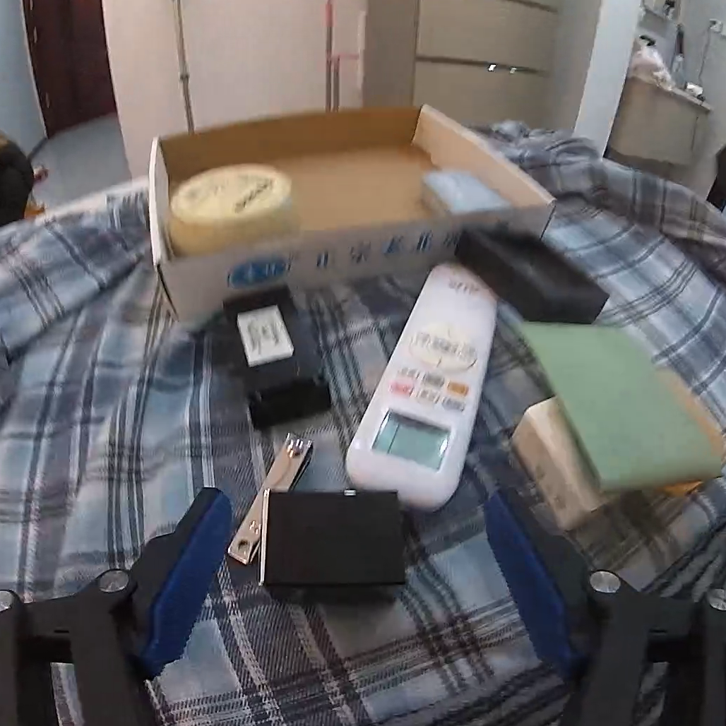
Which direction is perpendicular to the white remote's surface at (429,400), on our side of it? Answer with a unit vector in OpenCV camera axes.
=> (0.06, -0.69, -0.72)
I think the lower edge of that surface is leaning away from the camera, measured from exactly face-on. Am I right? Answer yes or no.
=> no
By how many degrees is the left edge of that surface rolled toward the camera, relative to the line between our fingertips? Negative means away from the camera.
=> 2
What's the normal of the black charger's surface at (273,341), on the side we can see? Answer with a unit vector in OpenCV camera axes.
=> (0.05, -0.68, -0.73)
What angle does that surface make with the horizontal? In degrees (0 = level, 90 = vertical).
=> 1°
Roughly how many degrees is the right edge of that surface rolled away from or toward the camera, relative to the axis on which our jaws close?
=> 2° away from the camera
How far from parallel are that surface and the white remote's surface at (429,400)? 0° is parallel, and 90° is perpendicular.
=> 1°
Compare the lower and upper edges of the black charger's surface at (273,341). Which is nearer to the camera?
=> the lower edge
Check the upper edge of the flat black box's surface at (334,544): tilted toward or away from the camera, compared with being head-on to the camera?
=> away from the camera
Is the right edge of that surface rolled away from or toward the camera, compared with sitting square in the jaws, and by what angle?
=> 1° away from the camera
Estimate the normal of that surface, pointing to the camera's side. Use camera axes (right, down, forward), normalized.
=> (0.05, -0.67, -0.74)
